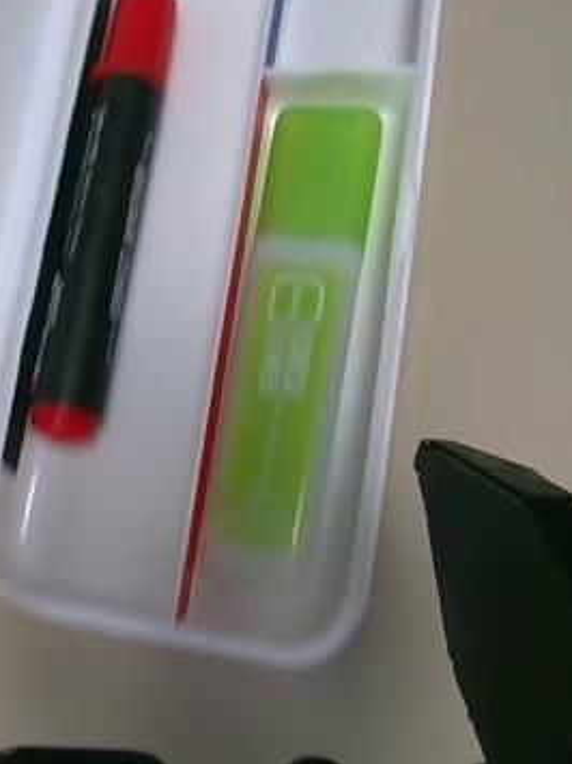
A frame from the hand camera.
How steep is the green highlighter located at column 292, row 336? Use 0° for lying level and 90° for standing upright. 3°
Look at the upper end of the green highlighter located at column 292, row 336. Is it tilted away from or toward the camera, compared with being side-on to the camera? away
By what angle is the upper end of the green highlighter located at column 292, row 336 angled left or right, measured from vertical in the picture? right by 9°
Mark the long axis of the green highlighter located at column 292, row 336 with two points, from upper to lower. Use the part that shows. column 326, row 104 and column 259, row 553
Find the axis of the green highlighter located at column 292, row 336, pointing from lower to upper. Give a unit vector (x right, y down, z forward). x=0.14, y=-0.97, z=0.20
